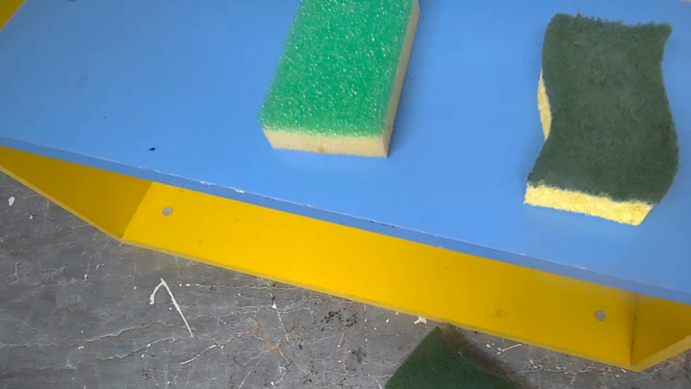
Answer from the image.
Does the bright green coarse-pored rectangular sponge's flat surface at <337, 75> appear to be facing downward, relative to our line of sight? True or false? false
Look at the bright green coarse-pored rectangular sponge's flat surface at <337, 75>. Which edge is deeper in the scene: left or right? the left edge
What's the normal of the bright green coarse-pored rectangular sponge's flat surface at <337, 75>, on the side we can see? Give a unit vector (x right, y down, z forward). (-0.28, -0.57, -0.77)
